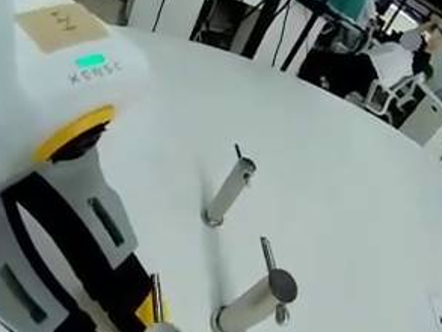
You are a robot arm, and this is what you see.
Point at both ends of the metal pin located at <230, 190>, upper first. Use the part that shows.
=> <253, 156> and <207, 224>
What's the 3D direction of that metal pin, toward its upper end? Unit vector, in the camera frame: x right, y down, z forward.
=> [0.42, -0.69, -0.59]
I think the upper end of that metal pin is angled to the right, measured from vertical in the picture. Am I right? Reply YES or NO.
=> YES
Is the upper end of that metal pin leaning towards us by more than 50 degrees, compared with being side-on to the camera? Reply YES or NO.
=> NO
